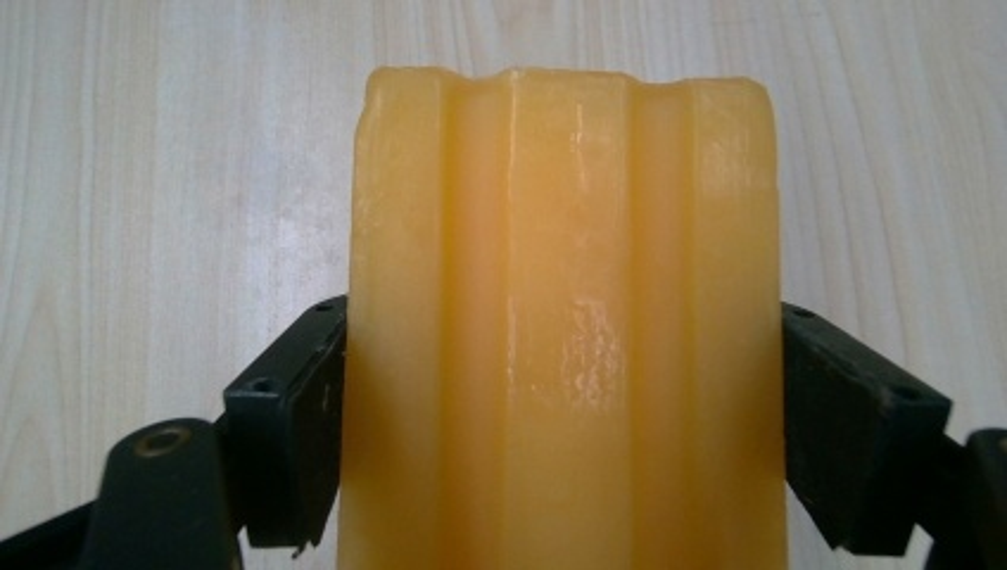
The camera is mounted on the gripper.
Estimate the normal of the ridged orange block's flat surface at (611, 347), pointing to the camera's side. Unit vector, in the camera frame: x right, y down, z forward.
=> (0.06, -0.11, -0.99)
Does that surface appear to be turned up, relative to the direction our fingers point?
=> yes
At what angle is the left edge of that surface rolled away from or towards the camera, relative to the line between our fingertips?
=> towards the camera by 3 degrees
